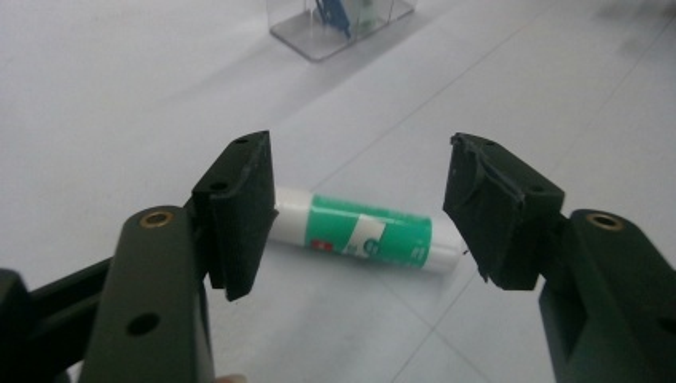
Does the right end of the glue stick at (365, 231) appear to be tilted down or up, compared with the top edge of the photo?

down

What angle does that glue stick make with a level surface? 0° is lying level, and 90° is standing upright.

0 degrees

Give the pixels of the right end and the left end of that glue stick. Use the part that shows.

(465, 251) and (271, 212)

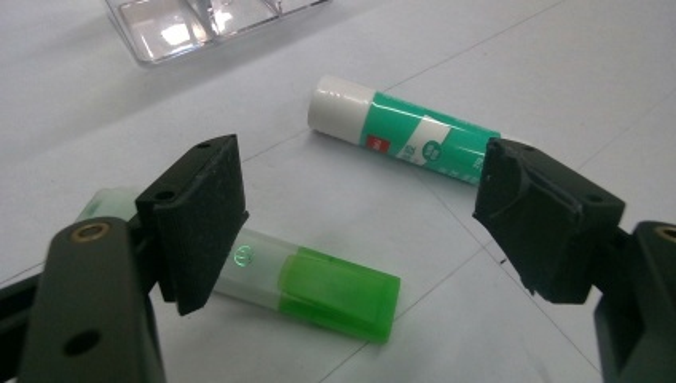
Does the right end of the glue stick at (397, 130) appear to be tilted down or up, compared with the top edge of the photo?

down

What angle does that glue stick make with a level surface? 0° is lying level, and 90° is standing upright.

0 degrees

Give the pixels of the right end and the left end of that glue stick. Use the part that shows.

(489, 161) and (311, 101)

